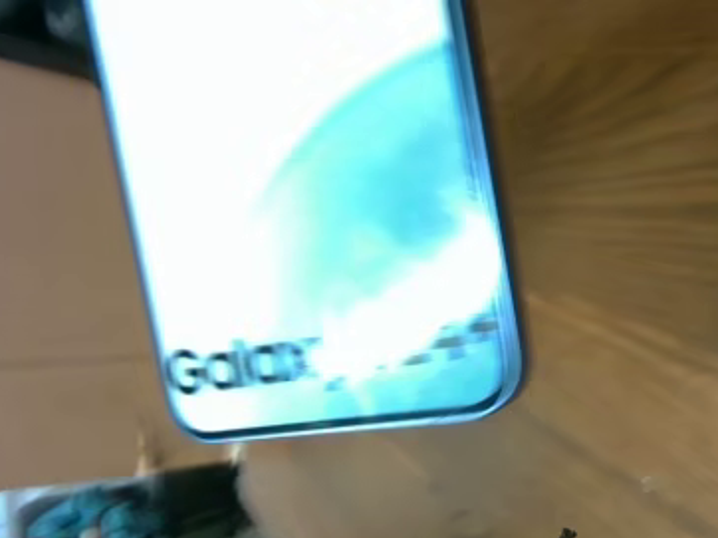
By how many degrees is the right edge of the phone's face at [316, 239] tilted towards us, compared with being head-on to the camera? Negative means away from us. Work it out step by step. Normal (right, down, forward): [-0.59, 0.04, -0.81]
Result: 39
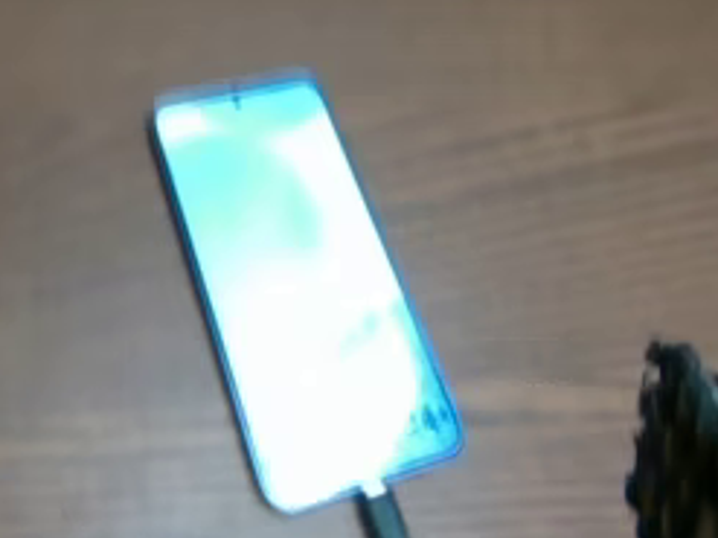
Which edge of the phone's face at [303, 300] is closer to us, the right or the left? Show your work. Normal (right, down, forward): [0.24, -0.36, -0.90]
Result: the left edge
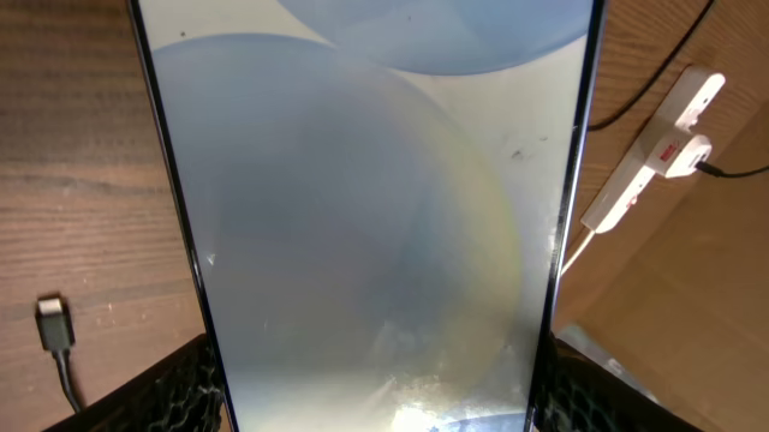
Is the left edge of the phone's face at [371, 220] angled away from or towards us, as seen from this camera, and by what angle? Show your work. Normal (right, down, forward): [0.06, 0.34, -0.94]
Result: towards us by 2 degrees
